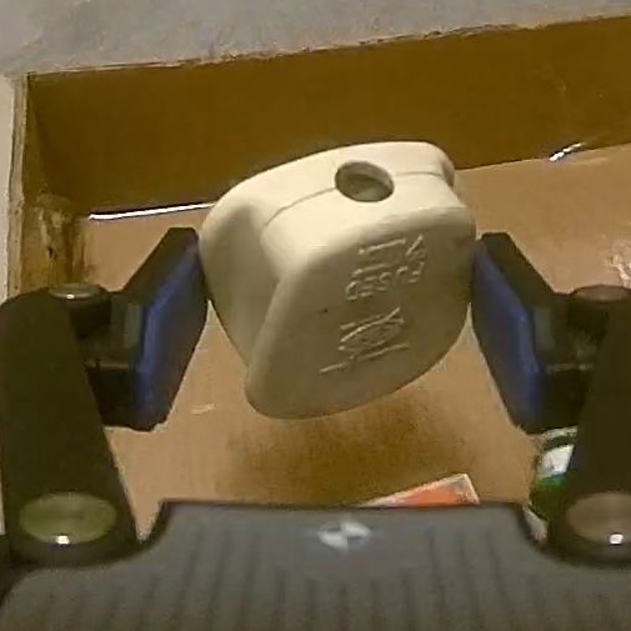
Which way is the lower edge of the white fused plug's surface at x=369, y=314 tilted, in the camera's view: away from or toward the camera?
away from the camera
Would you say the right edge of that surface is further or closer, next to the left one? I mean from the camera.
further
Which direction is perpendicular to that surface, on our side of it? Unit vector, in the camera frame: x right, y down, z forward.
(0.39, 0.68, -0.61)
